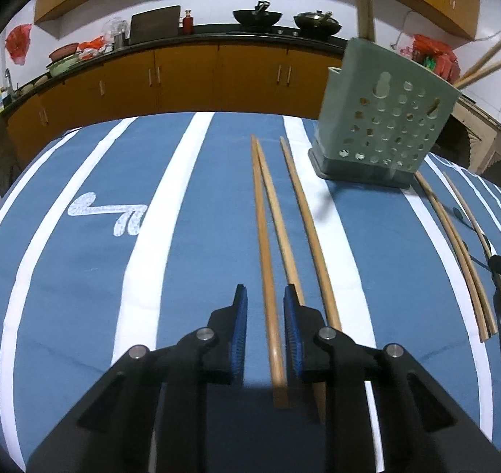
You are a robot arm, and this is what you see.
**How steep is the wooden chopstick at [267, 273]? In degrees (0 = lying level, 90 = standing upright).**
0°

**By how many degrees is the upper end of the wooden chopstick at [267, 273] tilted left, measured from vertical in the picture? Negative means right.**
6

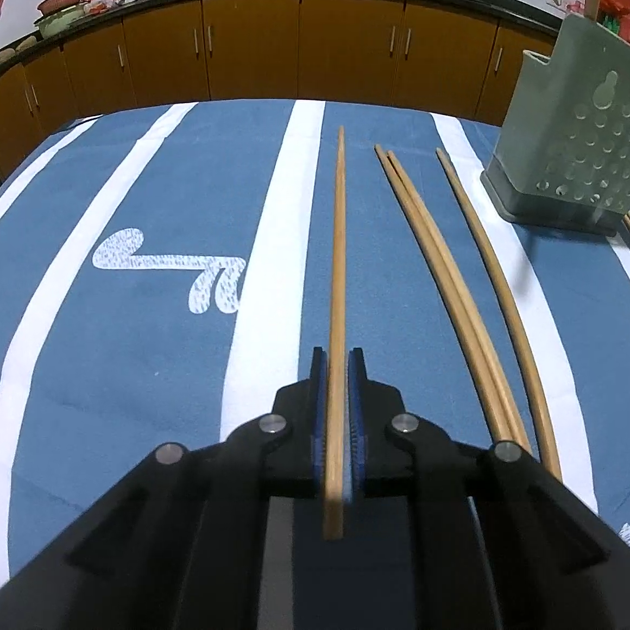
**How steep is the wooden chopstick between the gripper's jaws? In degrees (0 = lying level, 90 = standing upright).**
1°

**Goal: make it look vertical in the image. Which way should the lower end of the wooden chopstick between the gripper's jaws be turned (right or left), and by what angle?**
turn it 1° right

